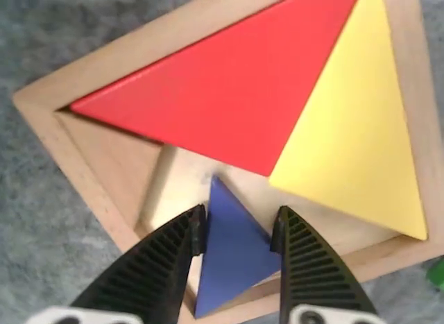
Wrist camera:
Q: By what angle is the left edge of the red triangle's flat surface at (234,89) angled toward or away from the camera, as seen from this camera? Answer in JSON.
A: {"direction": "toward", "degrees": 6}
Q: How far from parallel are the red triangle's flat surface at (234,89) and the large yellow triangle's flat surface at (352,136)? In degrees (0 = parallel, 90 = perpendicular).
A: 1 degree
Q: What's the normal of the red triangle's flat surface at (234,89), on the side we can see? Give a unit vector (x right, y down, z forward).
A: x=0.07, y=0.35, z=-0.93
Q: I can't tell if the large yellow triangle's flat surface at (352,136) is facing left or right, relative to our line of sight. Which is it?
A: right
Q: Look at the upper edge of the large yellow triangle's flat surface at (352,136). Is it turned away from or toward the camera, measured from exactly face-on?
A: toward
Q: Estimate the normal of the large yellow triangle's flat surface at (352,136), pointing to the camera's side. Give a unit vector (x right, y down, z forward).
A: x=0.08, y=0.34, z=-0.94
